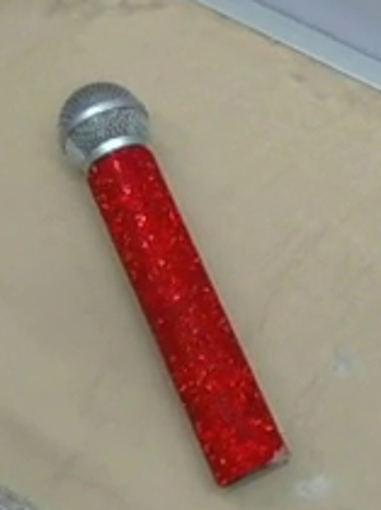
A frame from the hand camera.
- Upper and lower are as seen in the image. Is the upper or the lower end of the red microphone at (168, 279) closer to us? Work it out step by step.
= Ends: upper (85, 86); lower (252, 474)
Axis, lower to upper (right, down, forward): [-0.39, -0.87, 0.30]
Result: The lower end
